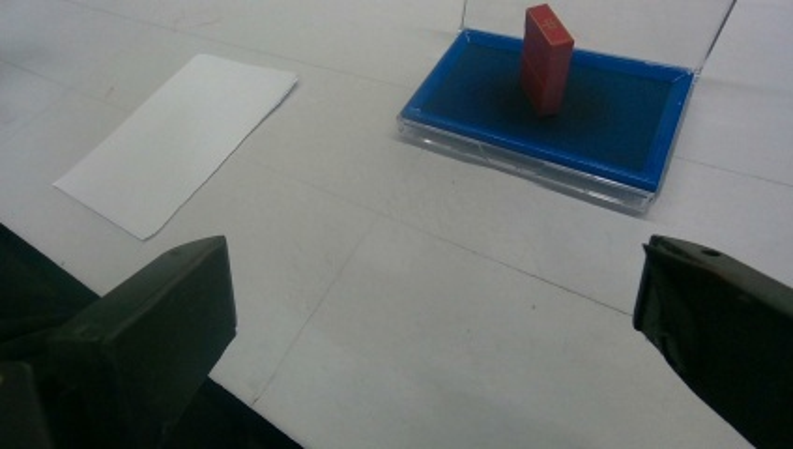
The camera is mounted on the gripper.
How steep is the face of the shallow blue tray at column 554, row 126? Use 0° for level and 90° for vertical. 1°.
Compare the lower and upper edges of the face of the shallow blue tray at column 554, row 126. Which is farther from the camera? Upper.
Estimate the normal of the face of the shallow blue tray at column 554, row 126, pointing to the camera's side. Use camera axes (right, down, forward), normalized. x=-0.14, y=-0.54, z=-0.83
